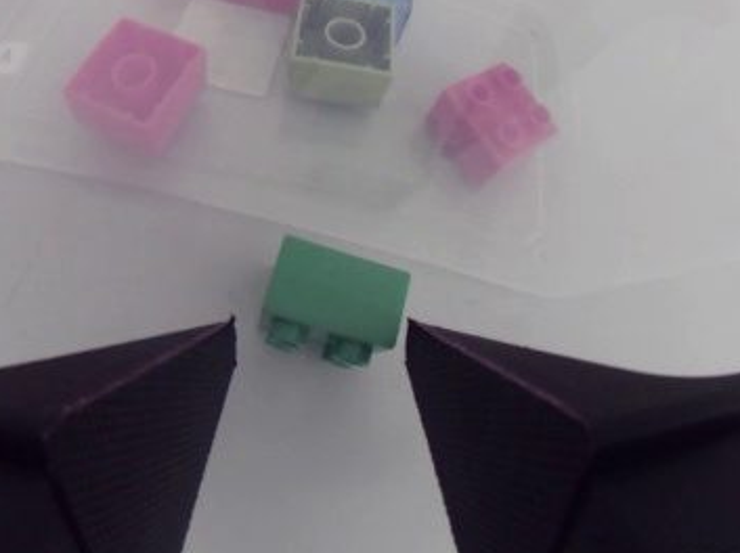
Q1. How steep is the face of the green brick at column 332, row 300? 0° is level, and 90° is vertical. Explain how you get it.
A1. Normal (right, down, forward): (0.24, -0.14, -0.96)
Up: (0.25, -0.22, -0.94)
Result: 5 degrees

